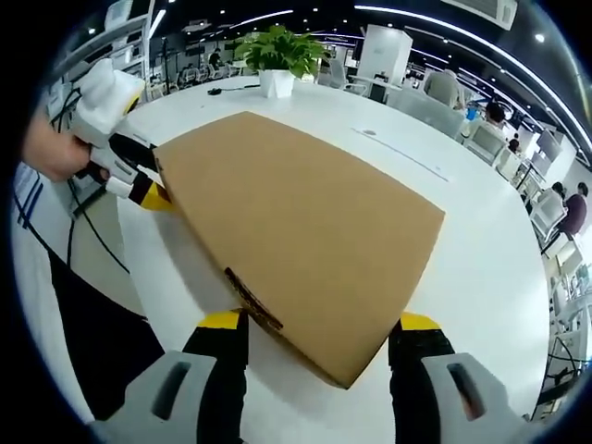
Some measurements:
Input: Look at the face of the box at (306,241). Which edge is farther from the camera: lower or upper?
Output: Upper.
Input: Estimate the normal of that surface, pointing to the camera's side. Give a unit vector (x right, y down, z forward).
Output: [0.03, -0.64, -0.76]
